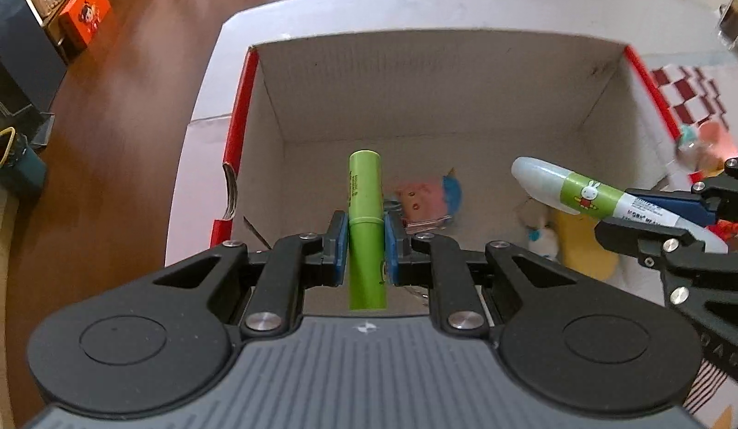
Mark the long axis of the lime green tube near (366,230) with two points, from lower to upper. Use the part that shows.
(368,309) and (364,150)
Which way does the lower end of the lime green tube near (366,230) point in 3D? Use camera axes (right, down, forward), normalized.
(0.02, 0.82, -0.57)
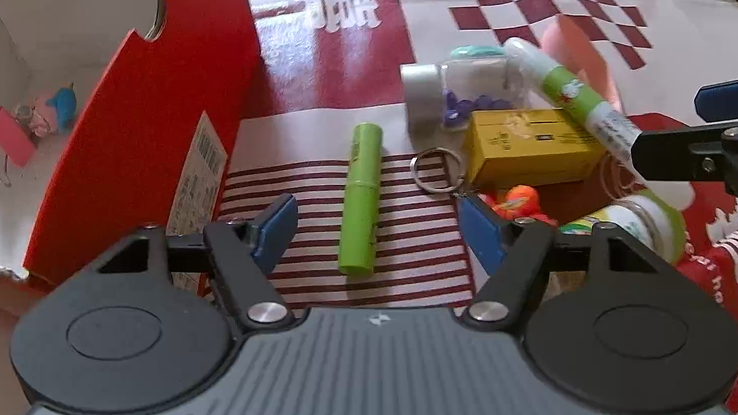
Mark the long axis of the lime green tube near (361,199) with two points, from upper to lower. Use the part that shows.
(368,122) and (353,276)
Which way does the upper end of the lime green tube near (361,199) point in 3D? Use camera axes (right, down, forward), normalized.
(0.08, -0.89, 0.44)
